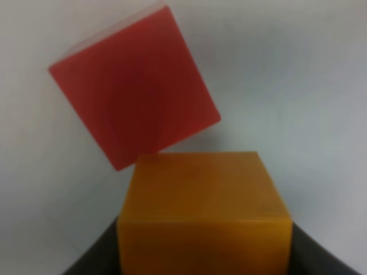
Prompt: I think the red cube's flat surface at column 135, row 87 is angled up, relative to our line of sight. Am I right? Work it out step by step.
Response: Normal (right, down, forward): [0.14, 0.40, -0.90]
Result: No.

